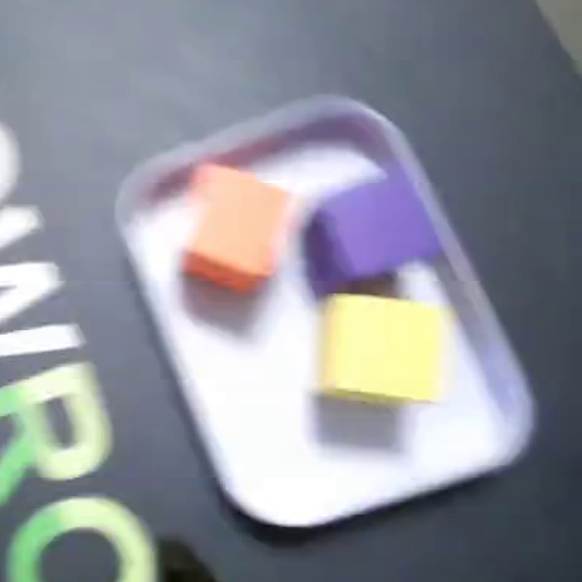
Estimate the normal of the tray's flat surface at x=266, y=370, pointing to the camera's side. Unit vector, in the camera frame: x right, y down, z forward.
x=0.28, y=-0.21, z=-0.94
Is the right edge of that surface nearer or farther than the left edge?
farther
